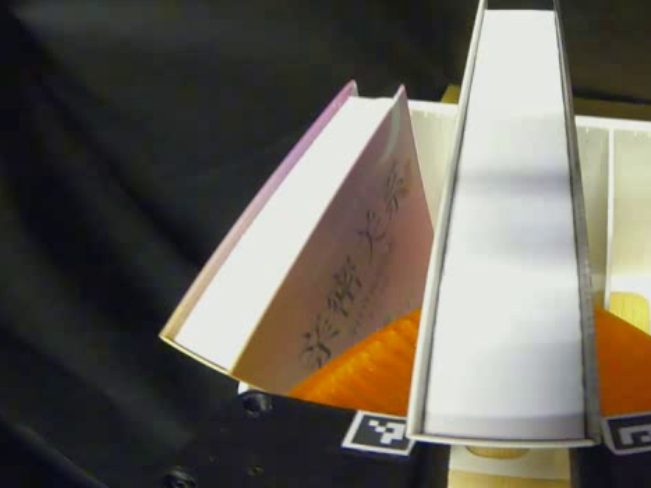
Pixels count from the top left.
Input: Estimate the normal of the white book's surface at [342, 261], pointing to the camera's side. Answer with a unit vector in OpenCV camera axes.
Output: x=0.82, y=0.14, z=-0.55
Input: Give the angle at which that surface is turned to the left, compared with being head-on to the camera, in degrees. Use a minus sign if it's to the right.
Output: -58
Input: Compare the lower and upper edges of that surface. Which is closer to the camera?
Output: Upper
